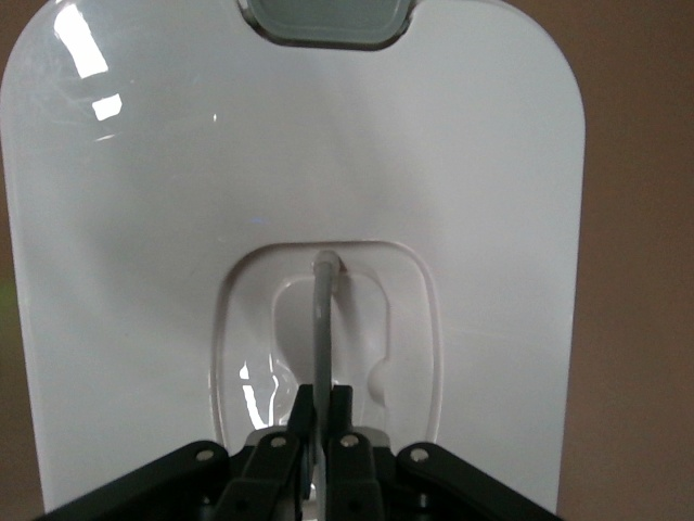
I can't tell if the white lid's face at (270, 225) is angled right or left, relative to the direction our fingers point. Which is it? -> Right.
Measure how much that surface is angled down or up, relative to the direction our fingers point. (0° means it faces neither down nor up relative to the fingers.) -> Down by 4 degrees.
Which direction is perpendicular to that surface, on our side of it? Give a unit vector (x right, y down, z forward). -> [0.14, 0.14, -0.98]
